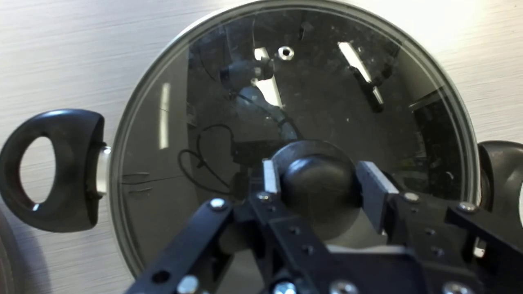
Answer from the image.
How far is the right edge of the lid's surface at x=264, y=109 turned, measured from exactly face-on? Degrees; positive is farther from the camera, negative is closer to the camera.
3
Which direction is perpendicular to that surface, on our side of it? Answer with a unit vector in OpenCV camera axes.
x=0.05, y=0.06, z=-1.00
